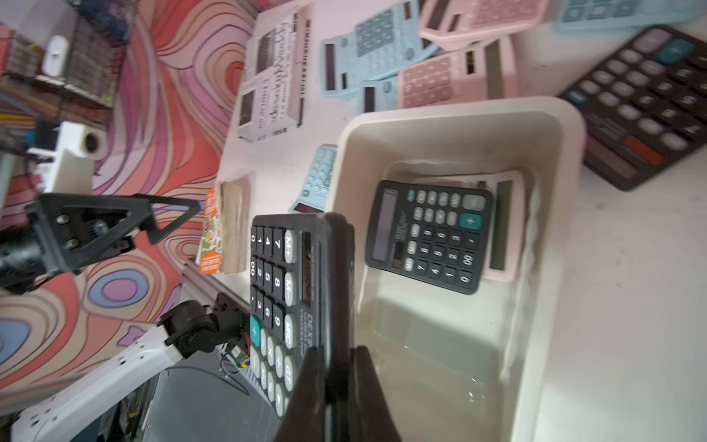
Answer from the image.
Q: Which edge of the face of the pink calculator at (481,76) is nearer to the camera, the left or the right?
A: right
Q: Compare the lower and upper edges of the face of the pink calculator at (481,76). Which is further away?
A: upper
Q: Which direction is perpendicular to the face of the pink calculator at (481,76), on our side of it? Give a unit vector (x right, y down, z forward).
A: x=-0.57, y=-0.15, z=-0.81
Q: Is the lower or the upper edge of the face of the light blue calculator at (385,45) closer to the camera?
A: lower
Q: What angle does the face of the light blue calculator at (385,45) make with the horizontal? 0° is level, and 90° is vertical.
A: 6 degrees
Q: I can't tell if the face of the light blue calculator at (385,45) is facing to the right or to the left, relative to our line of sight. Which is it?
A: left
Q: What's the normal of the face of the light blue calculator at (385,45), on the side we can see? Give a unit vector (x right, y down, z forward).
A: x=-0.42, y=-0.14, z=-0.90
